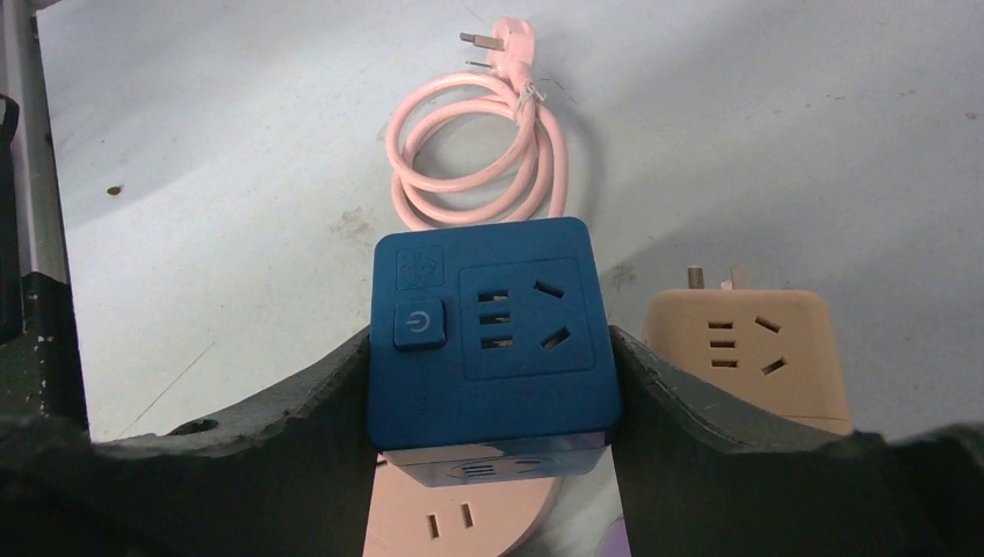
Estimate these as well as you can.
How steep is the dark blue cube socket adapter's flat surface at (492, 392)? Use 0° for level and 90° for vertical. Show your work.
Normal (right, down, forward): [-0.09, -0.46, -0.88]
Up: [-0.18, -0.43, -0.88]
Result: 5°.
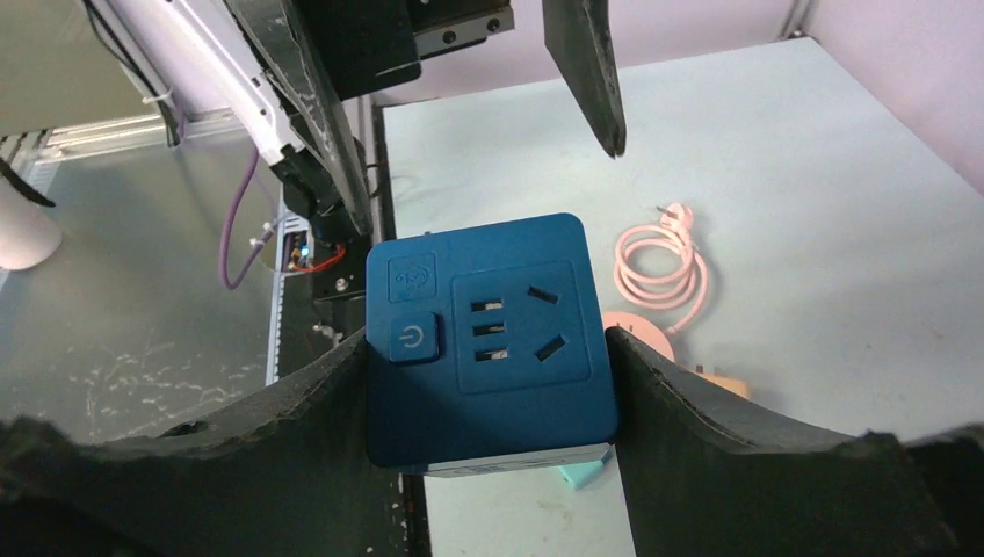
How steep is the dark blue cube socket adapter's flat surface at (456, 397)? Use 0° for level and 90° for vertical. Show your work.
Normal (right, down, forward): [-0.14, -0.37, -0.92]
Up: [-0.07, -0.57, -0.82]
Result: 13°.
